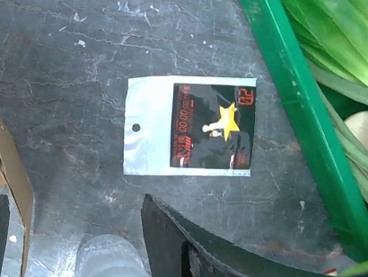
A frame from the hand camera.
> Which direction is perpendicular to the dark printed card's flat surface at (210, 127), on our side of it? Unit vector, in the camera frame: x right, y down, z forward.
[0.30, 0.05, -0.95]
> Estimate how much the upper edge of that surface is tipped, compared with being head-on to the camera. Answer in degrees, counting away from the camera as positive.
-1
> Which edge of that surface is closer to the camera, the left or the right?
the left edge
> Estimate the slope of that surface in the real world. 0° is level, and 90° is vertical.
3°
